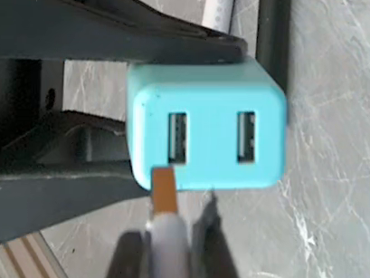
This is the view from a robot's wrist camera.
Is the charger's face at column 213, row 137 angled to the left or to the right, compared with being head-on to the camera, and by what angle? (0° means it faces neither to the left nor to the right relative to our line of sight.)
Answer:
8 degrees to the right
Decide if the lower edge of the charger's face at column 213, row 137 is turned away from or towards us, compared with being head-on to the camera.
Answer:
away from us
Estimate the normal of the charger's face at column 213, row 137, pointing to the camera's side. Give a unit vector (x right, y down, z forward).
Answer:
[0.09, 0.24, -0.97]
